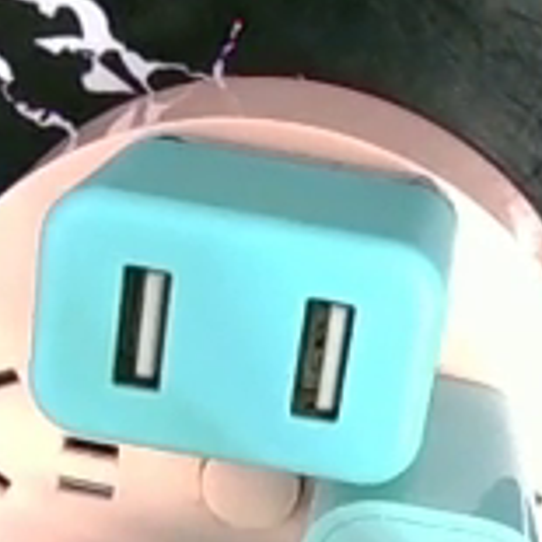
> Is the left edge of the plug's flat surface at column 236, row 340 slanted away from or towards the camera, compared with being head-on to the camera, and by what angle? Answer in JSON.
{"direction": "away", "degrees": 9}
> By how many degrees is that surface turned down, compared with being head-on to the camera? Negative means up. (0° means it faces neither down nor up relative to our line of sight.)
16
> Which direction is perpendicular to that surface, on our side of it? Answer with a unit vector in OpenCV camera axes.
(-0.12, 0.22, -0.97)
